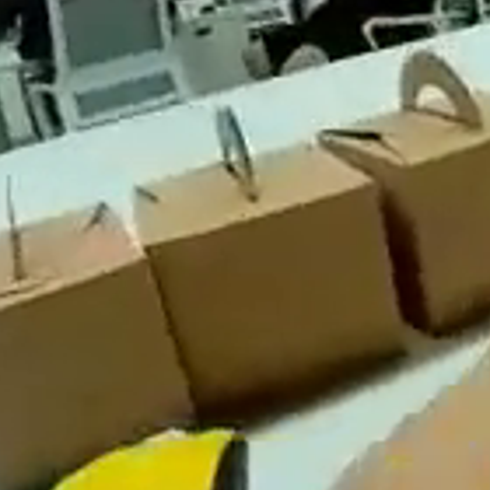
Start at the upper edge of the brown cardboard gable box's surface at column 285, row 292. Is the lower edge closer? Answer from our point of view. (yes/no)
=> No.
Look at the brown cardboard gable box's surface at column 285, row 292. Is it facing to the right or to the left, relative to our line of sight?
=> Right.
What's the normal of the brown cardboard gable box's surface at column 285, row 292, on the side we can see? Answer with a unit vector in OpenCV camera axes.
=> x=0.22, y=0.31, z=-0.92
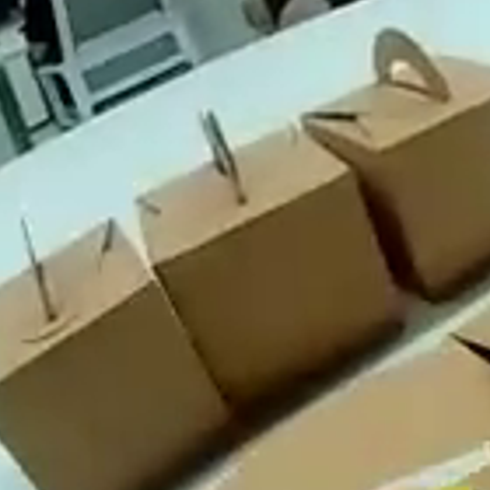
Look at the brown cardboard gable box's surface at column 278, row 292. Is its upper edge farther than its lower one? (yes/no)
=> No.
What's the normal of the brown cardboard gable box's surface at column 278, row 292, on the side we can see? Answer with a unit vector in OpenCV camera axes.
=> x=0.24, y=0.33, z=-0.91
